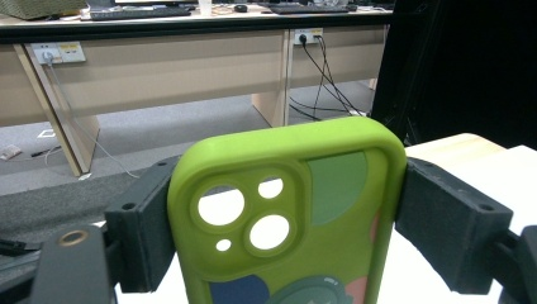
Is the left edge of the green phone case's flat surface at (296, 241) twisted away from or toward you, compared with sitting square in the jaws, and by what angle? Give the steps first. Normal (right, down, forward): [0.20, 0.35, -0.91]
Line between the fingertips: [1.00, 0.01, 0.00]
Result: toward me by 12°
